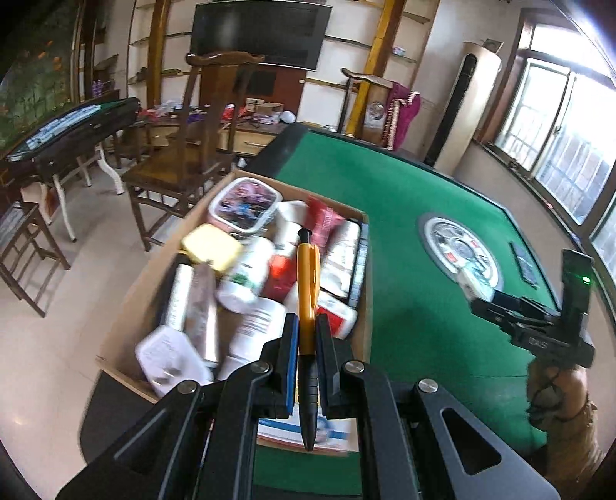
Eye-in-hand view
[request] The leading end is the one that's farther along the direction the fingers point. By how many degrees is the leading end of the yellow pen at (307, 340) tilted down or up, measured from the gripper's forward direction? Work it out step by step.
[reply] Ends: upper (308, 228); lower (307, 450)
Axis, lower to upper (right, down, forward): [0.00, -0.83, 0.56]
Fingers: [-0.02, -0.23, 0.97]
Result: up by 43 degrees
